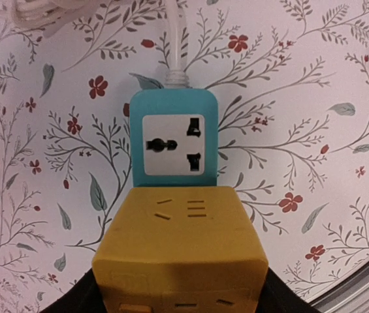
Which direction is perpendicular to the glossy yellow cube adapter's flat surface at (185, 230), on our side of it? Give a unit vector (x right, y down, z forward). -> (-0.01, -0.96, -0.29)
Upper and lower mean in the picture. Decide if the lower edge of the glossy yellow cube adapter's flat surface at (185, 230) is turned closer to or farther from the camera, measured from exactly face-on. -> Closer.
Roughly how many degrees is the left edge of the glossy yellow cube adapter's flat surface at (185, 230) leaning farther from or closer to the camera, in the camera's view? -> 1 degree farther.
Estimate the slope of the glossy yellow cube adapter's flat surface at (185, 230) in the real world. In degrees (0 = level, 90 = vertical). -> 85 degrees.
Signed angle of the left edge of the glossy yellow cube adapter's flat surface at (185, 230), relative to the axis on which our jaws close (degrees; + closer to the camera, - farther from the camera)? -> -1
